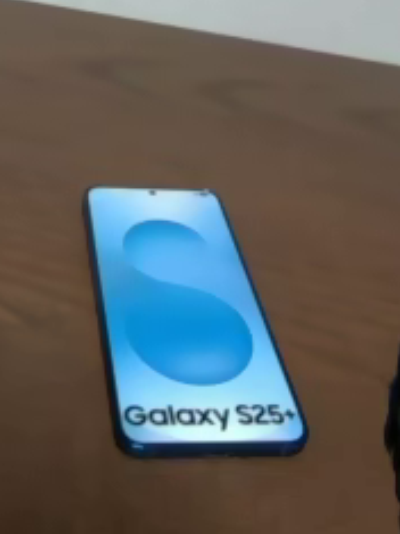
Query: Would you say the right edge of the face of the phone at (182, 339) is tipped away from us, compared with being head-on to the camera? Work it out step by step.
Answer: Normal (right, down, forward): [0.21, -0.73, -0.65]
Result: yes
